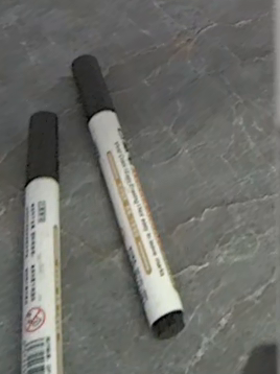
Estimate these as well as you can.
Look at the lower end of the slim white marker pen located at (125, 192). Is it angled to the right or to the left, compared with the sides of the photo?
right
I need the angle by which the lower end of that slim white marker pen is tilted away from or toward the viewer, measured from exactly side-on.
28° toward
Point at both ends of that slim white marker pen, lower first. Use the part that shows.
(172, 336) and (80, 56)
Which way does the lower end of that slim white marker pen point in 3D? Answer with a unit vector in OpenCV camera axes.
(0.33, 0.83, -0.46)
